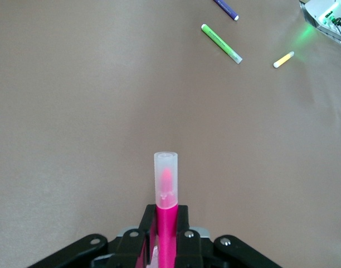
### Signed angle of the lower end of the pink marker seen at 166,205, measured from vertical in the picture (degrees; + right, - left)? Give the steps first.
Ends: lower 167,267; upper 166,152
Result: 1

